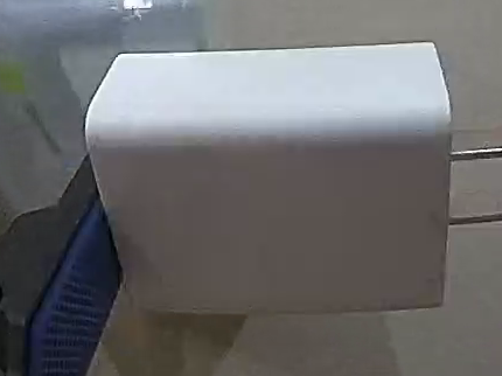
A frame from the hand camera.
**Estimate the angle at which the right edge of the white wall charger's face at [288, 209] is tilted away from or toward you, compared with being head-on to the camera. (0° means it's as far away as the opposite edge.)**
toward by 4°

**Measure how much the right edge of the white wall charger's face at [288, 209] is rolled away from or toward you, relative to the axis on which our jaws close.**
toward by 1°

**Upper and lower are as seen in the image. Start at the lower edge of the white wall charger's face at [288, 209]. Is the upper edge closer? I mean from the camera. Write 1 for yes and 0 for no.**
1

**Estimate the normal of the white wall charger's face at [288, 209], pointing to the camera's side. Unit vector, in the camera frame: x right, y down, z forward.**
[-0.10, 0.55, -0.83]

